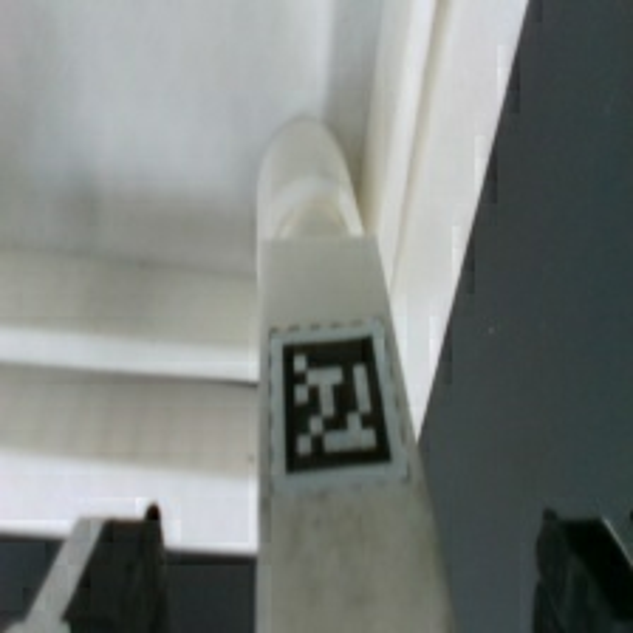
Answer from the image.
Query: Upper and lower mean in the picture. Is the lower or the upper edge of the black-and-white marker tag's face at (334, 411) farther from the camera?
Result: The upper edge
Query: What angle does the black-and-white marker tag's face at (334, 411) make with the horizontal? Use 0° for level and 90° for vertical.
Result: 82 degrees
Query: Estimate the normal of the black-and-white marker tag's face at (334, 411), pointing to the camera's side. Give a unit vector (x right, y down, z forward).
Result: [0.01, -0.75, -0.66]
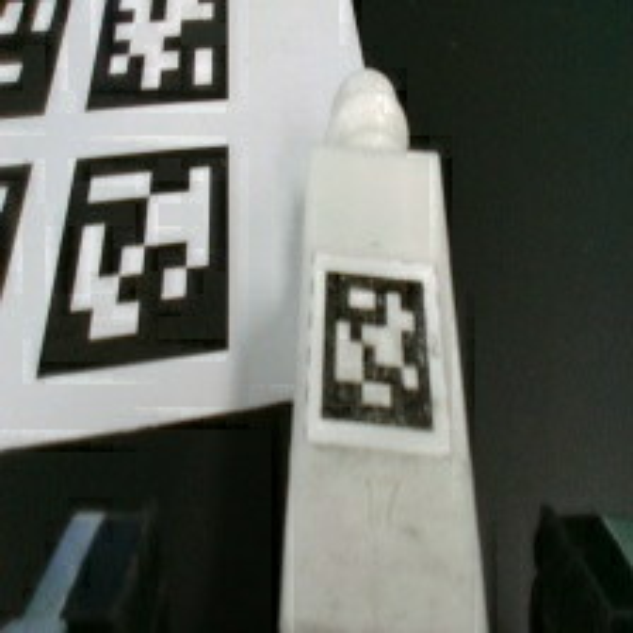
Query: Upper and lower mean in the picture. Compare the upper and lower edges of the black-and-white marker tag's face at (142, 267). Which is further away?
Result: The upper edge
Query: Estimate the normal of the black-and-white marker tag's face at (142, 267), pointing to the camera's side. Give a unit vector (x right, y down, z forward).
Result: [0.03, -0.63, -0.77]
